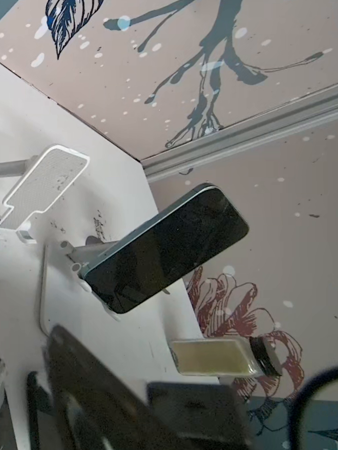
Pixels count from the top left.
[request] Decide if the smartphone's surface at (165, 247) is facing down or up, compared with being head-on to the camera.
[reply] down
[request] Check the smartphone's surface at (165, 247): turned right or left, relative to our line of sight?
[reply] right
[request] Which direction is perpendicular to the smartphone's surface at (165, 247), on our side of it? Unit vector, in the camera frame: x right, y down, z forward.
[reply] (0.50, 0.50, -0.71)
